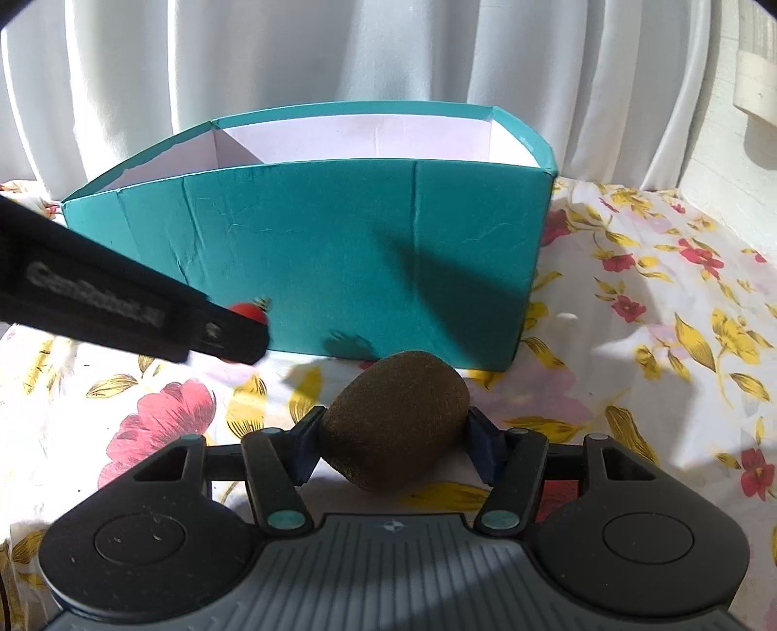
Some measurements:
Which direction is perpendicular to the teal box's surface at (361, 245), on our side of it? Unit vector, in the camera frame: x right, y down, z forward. (-0.13, 0.65, -0.75)
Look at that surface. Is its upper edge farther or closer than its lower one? closer
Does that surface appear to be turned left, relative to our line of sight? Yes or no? yes
